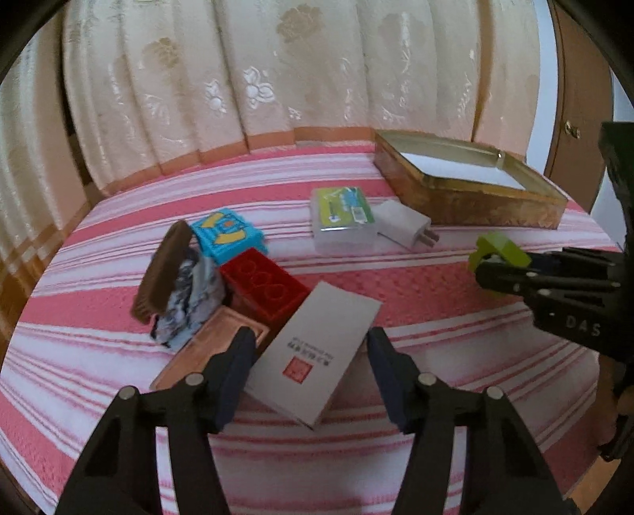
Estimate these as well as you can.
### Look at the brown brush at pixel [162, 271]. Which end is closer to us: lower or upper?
Lower

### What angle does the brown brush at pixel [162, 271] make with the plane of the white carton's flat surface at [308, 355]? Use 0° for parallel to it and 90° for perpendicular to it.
3 degrees

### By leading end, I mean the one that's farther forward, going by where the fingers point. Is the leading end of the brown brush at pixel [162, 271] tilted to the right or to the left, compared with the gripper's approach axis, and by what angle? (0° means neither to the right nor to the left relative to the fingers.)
8 degrees left

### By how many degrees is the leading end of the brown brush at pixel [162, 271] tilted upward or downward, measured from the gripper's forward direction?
30 degrees up

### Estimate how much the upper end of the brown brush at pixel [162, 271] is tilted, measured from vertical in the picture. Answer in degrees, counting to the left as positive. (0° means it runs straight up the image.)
-21

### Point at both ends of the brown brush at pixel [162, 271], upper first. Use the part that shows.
[185, 220] and [144, 324]

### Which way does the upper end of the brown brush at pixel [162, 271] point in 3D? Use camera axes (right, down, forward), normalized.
[-0.14, -0.67, 0.73]

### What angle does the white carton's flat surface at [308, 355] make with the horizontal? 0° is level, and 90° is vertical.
2 degrees

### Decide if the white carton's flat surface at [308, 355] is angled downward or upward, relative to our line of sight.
Up

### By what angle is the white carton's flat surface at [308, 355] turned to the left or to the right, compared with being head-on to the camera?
5 degrees left

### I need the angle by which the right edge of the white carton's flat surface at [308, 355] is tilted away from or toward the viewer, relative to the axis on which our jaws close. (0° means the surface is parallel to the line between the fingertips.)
5 degrees toward

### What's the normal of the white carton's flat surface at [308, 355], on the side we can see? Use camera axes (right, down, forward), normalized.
[-0.06, -0.76, -0.65]

